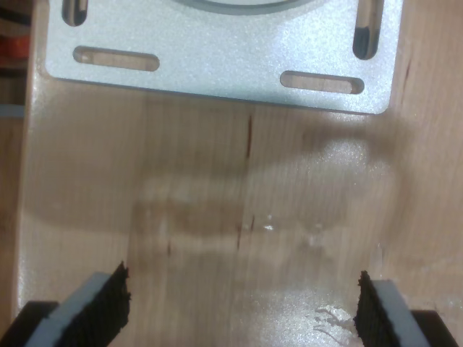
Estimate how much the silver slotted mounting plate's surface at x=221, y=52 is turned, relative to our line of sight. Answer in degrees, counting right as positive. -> -2
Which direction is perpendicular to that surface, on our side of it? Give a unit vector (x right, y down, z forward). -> [-0.01, 0.12, -0.99]
